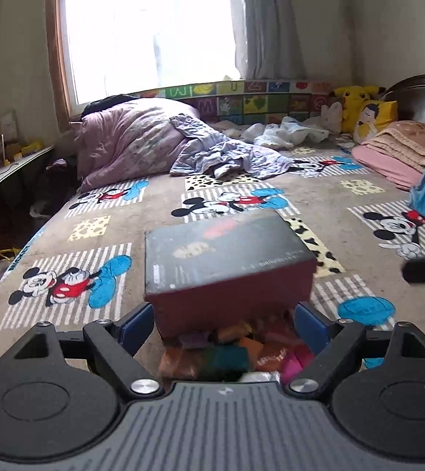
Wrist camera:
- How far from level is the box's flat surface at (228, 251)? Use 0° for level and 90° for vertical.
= 1 degree.
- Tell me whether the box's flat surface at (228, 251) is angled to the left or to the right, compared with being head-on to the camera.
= Left.
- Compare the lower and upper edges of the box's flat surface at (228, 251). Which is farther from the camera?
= Upper.
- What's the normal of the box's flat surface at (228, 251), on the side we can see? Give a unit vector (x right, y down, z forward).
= x=-0.12, y=-0.84, z=-0.53
